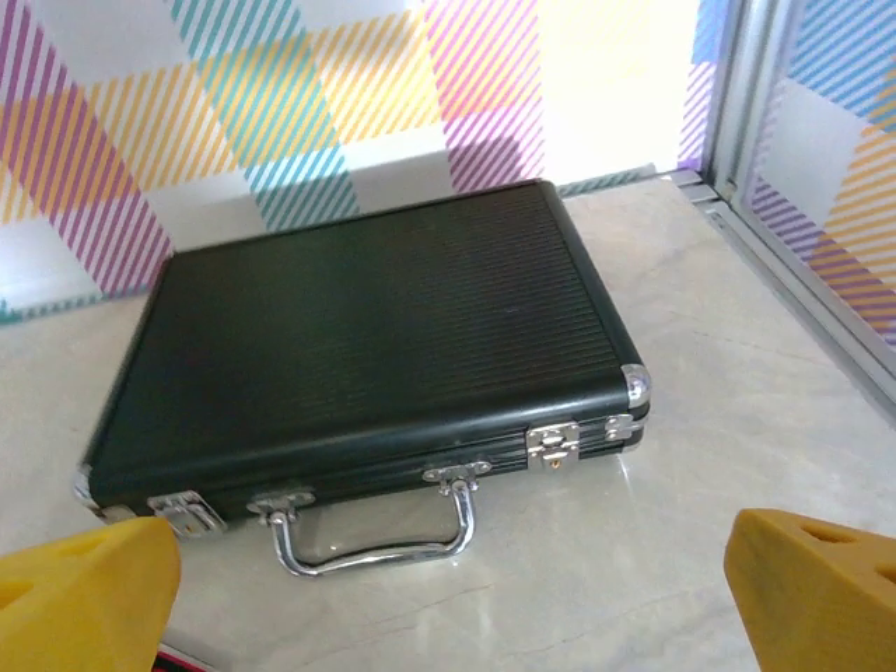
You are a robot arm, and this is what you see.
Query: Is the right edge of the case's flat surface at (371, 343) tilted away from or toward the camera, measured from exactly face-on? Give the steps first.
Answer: Normal (right, down, forward): [-0.14, -0.69, -0.71]
Result: toward
